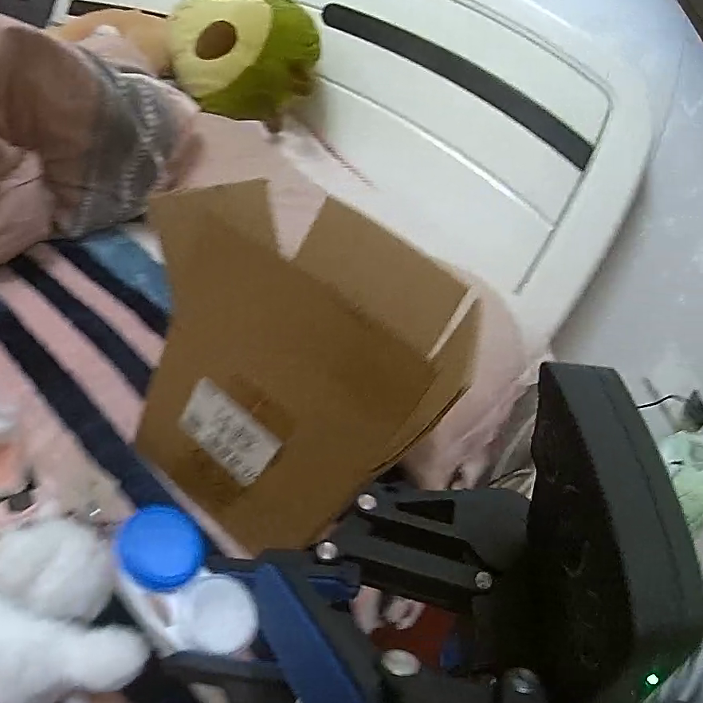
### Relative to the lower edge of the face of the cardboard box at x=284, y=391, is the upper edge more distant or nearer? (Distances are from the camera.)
Nearer.

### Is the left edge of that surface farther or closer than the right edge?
Farther.

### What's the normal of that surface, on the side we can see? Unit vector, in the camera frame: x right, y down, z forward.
[-0.32, 0.34, -0.88]

